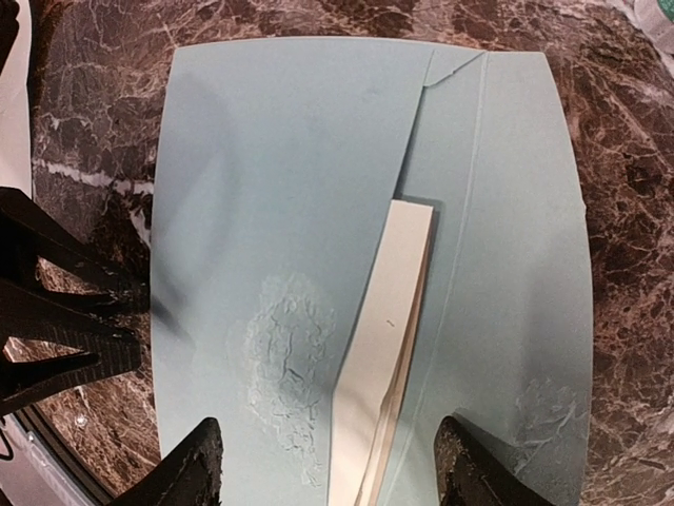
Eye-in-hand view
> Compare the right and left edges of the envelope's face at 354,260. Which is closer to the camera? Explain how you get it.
Normal (right, down, forward): (-0.29, 0.12, -0.95)
Result: The right edge
